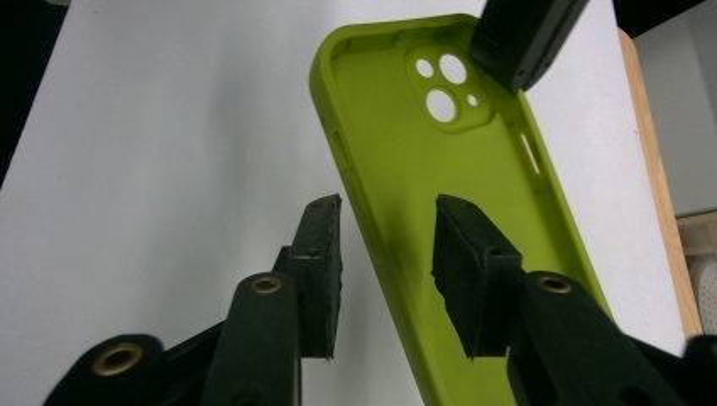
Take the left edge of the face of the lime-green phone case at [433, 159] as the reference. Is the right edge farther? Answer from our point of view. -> Yes
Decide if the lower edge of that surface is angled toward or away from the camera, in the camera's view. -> Toward
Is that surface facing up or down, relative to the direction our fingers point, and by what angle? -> 30 degrees up
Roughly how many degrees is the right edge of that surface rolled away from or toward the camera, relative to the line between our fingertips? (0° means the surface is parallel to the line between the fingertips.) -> 18 degrees away
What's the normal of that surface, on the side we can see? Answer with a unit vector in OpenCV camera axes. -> [0.32, -0.19, -0.93]
